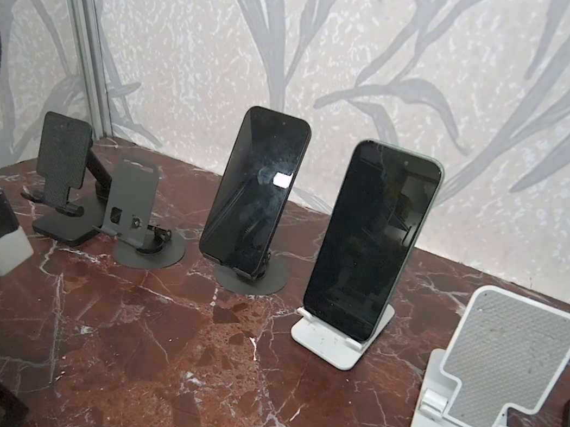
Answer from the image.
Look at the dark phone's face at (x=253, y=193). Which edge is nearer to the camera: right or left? Right.
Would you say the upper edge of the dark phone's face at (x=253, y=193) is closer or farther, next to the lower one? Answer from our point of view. Farther.
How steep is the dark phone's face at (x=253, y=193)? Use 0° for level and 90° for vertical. 56°.
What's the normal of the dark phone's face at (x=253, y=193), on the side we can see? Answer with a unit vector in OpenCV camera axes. (-0.29, -0.20, -0.94)
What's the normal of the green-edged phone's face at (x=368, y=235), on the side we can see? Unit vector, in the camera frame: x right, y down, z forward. (-0.50, 0.01, -0.87)
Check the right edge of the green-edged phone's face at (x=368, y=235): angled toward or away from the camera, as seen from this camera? Toward.
